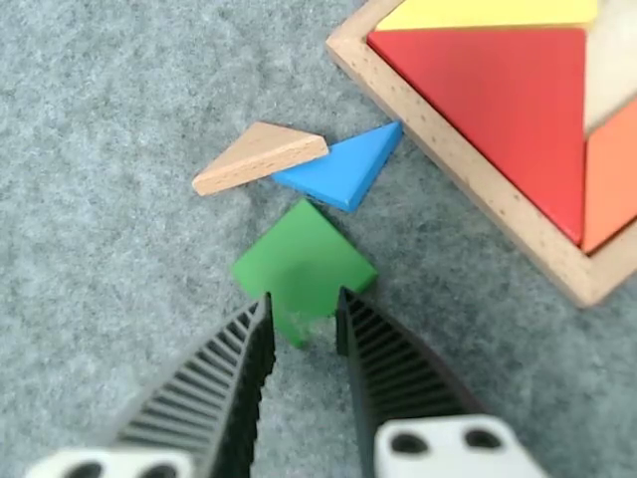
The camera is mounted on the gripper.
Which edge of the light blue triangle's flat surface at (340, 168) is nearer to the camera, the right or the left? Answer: Right.
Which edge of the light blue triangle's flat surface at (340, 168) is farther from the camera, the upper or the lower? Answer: Upper.
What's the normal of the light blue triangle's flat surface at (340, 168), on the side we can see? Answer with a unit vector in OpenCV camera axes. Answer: (-0.25, -0.29, -0.92)
